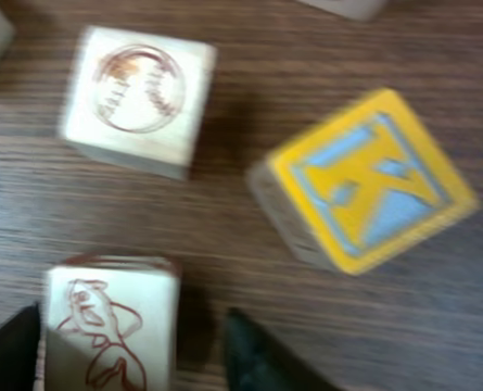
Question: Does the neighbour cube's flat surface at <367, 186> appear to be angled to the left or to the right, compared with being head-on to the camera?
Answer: To the right.

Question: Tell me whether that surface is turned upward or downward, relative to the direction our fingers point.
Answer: Upward.

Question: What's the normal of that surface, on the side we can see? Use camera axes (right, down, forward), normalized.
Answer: [0.14, -0.06, -0.99]

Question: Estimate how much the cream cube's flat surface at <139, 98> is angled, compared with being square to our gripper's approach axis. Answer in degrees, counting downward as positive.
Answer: -27

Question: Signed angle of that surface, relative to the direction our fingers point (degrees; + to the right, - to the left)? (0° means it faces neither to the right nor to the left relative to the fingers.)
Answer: -9

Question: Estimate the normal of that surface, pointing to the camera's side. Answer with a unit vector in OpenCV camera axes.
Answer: [0.15, -0.05, -0.99]

